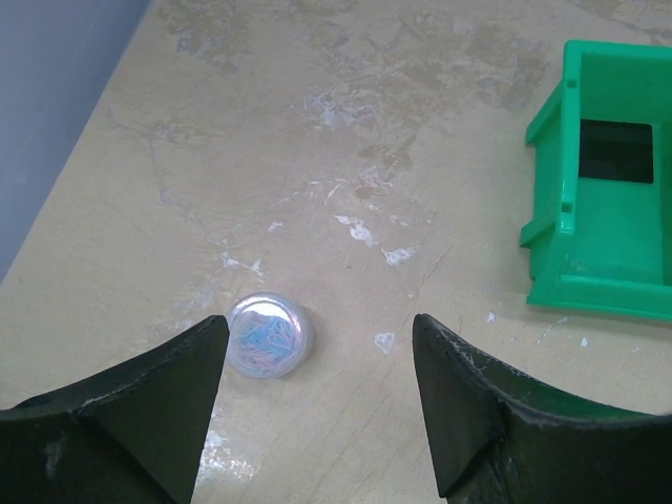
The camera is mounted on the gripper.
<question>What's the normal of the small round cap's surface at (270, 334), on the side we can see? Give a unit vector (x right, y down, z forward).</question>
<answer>[-0.09, -0.15, -0.99]</answer>
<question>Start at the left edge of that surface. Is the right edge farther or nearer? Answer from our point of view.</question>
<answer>nearer</answer>
